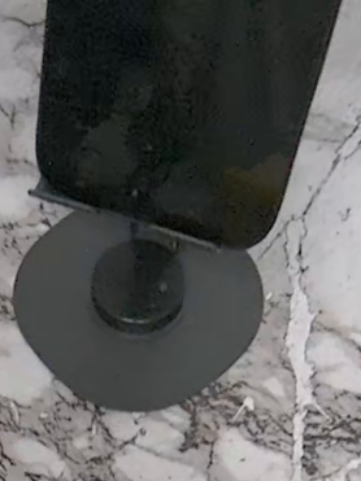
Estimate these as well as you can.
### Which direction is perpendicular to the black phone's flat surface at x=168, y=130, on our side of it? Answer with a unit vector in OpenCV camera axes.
(-0.25, 0.41, -0.88)

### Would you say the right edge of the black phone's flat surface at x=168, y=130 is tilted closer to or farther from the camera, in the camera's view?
Closer

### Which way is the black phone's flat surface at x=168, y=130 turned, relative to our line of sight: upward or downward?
Down

